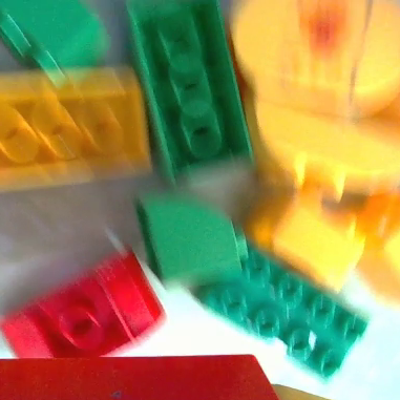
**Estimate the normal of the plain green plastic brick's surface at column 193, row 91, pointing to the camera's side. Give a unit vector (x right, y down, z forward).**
(0.20, 0.05, -0.98)

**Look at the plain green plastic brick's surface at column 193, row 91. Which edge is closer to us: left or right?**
the left edge

